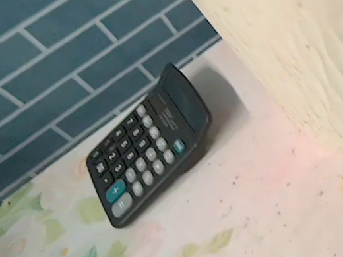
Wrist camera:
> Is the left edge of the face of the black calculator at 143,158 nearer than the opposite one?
No
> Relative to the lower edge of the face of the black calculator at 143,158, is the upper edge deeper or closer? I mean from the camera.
Deeper
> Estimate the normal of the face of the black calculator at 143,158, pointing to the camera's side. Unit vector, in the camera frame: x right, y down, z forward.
(-0.63, -0.43, -0.64)
